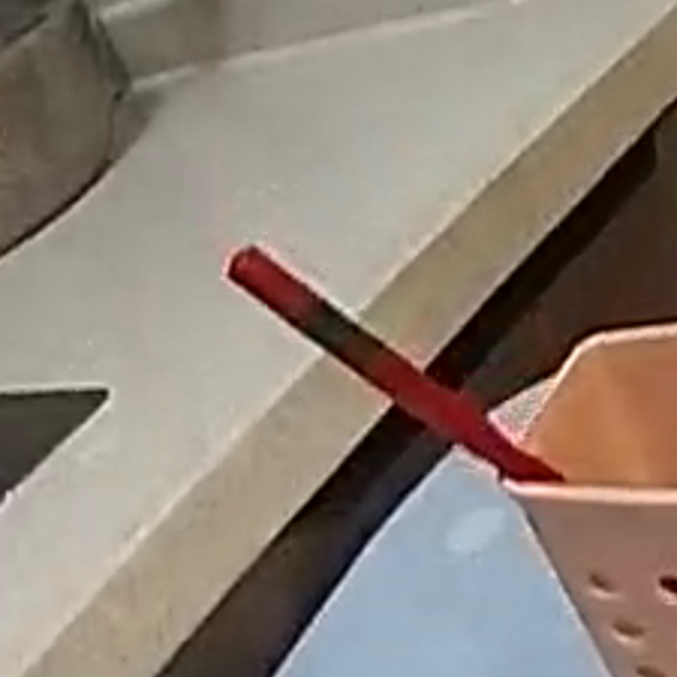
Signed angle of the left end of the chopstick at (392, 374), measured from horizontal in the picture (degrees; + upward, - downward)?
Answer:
36
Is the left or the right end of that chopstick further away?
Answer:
The right end
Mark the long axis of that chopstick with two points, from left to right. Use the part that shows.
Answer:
(231, 256) and (555, 489)
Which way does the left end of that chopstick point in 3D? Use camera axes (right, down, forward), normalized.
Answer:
[-0.78, -0.55, -0.32]
